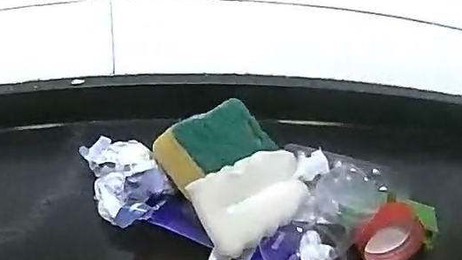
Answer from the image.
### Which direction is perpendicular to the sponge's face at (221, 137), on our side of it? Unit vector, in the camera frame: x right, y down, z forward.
(0.70, -0.50, -0.52)

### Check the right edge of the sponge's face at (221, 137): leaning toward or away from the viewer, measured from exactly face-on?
away

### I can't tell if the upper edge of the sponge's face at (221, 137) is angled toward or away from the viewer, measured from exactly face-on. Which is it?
away

